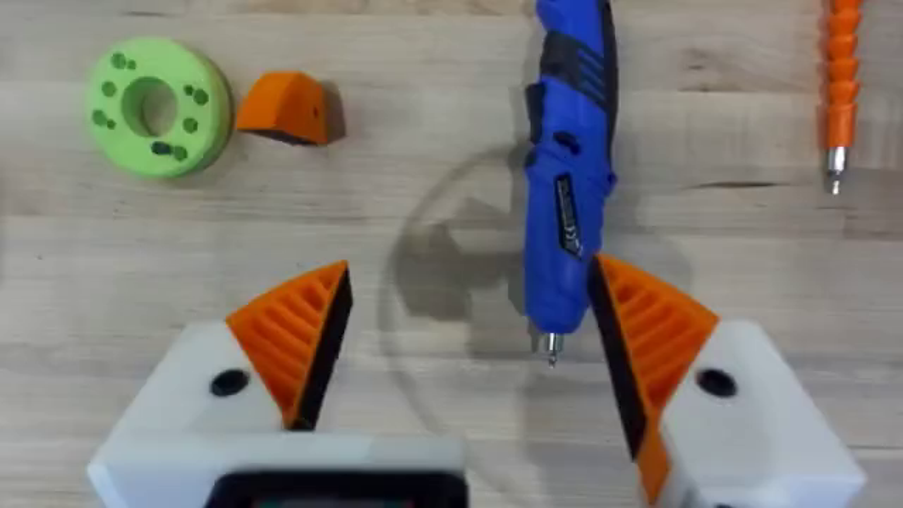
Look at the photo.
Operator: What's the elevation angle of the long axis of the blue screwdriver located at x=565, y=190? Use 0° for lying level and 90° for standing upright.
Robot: 3 deg
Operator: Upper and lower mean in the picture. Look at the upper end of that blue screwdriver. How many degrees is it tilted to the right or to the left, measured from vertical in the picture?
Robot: 6 deg to the right
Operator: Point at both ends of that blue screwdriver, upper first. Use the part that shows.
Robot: x=585, y=0 and x=547, y=365
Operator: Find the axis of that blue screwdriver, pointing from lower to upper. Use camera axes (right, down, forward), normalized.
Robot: x=0.09, y=-0.99, z=-0.07
